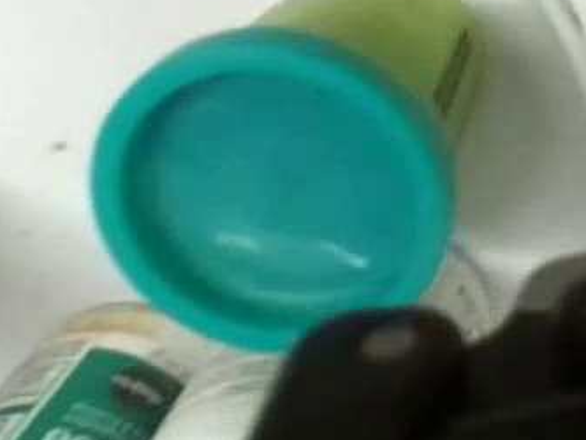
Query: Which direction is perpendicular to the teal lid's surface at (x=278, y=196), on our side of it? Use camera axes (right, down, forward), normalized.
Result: [-0.33, 0.50, -0.80]
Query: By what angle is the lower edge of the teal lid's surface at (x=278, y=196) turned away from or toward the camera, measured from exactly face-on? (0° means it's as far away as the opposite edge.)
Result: 31 degrees away from the camera
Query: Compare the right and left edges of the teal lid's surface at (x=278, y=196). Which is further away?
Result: the left edge
